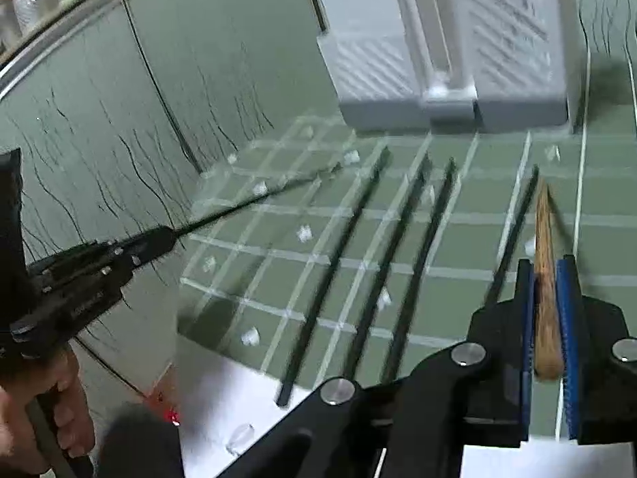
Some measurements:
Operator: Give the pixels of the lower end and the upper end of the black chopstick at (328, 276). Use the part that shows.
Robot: (280, 407) and (389, 149)
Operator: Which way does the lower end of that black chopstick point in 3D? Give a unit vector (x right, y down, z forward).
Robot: (-0.41, 0.76, -0.51)
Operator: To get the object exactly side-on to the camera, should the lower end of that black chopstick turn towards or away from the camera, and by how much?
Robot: Turn it 30 degrees away from the camera
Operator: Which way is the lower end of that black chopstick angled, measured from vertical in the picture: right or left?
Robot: Left
